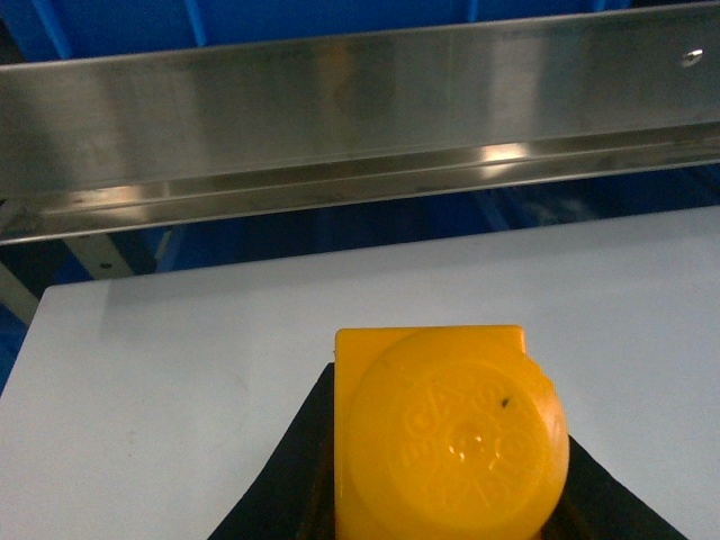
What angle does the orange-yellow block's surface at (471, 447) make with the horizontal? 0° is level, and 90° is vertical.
17°
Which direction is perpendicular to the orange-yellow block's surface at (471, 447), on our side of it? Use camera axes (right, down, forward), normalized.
(0.00, -0.39, -0.92)
